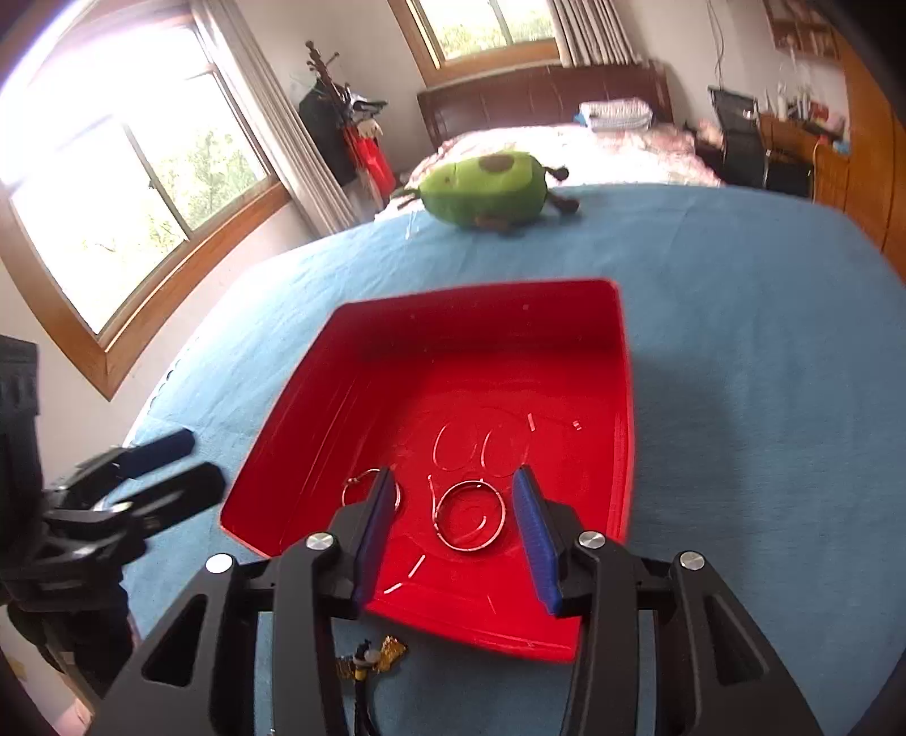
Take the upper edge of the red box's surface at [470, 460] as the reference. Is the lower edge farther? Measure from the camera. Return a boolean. False
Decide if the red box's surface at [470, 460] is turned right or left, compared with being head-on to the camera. Left
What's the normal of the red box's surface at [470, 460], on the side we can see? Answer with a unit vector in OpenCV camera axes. [-0.31, -0.65, -0.70]
